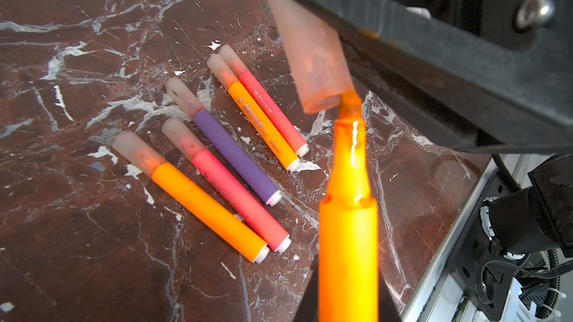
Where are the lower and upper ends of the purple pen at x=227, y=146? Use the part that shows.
x=277, y=203 and x=168, y=80

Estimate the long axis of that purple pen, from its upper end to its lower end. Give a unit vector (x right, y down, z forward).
(0.67, 0.72, -0.17)

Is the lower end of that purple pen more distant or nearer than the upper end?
Nearer.

